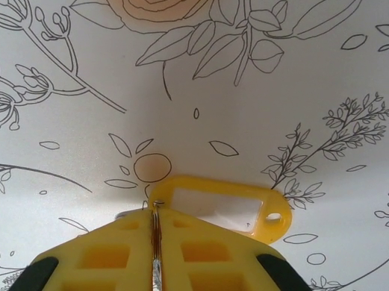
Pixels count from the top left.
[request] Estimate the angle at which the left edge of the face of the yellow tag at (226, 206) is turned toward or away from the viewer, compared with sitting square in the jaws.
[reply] 6 deg away
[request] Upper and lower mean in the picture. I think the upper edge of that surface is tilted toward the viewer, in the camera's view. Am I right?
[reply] Yes
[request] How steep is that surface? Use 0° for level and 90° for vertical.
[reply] 1 deg
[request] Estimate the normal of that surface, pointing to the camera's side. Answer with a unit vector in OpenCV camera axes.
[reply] x=0.03, y=0.42, z=-0.91
